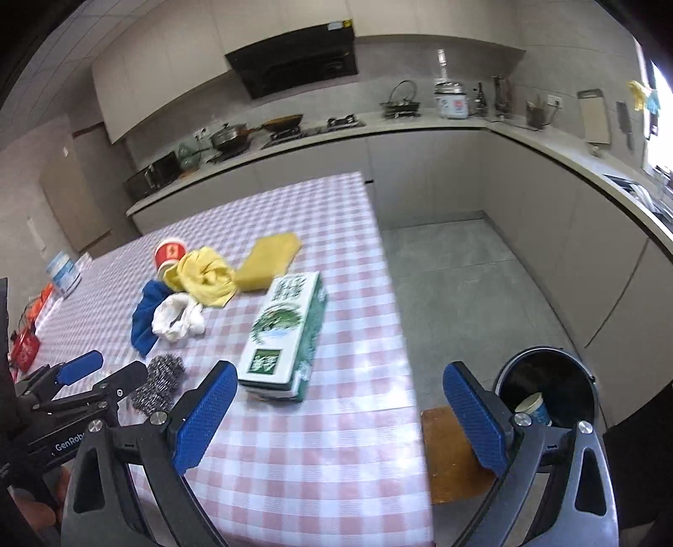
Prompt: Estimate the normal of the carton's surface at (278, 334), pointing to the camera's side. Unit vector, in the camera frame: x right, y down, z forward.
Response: [-0.23, -0.74, -0.63]

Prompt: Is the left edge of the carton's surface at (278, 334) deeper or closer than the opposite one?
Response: deeper

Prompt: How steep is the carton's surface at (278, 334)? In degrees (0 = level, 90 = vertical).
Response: 2 deg

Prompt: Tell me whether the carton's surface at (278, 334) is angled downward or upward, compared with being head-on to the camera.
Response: upward

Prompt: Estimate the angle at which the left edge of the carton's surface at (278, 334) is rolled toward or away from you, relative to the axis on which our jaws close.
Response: away from me by 13 deg

